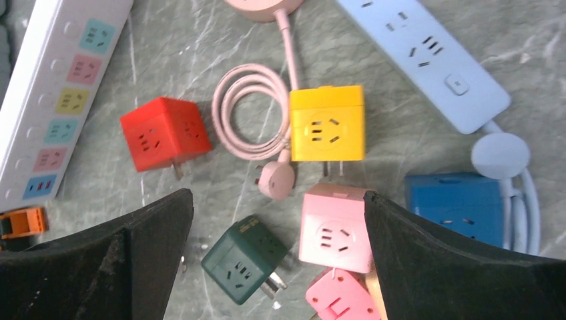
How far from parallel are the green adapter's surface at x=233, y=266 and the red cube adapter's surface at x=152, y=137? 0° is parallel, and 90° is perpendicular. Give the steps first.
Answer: Normal (right, down, forward): [-0.29, 0.05, -0.96]
Other normal: [-0.31, 0.08, -0.95]
Result: 2°
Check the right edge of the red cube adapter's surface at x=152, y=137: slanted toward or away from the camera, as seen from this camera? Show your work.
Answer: Normal (right, down, forward): [-0.31, 0.08, -0.95]
Result: Toward
